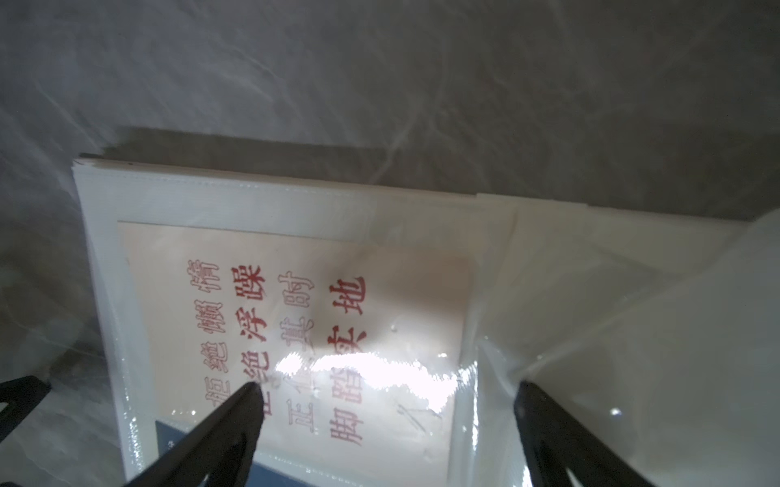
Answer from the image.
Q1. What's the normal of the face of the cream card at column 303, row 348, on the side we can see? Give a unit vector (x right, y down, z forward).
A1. [-0.19, 0.21, -0.96]

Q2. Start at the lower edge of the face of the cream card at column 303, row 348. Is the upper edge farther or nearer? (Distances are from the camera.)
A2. nearer

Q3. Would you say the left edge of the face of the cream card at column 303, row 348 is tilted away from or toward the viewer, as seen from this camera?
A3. away

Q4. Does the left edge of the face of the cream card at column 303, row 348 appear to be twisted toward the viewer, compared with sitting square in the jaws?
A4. no

